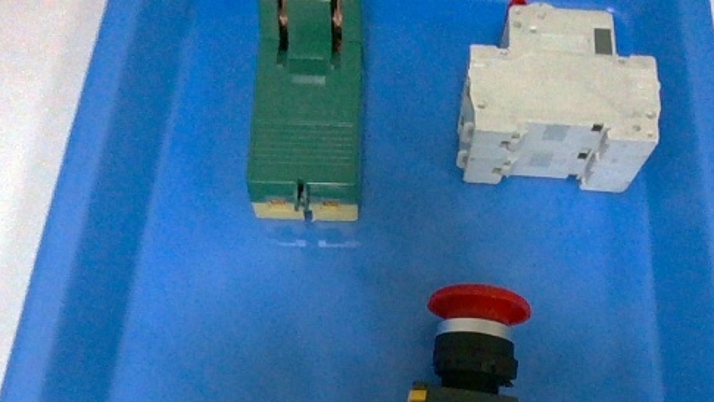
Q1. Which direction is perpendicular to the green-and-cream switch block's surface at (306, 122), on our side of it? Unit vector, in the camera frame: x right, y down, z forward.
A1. [-0.02, -0.48, -0.88]

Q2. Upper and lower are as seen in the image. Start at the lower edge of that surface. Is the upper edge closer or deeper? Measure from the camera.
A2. deeper

